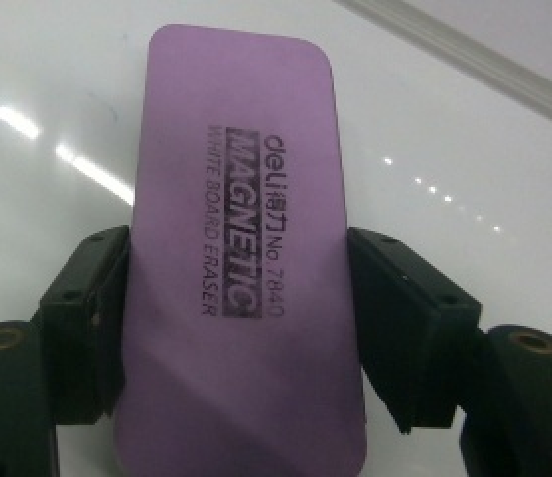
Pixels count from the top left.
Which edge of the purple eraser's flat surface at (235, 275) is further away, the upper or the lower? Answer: the upper edge
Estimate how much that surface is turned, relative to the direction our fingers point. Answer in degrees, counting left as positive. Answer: -4
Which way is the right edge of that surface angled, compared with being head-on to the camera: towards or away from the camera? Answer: away from the camera
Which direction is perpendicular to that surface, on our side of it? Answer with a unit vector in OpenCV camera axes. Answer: (0.25, -0.28, -0.93)
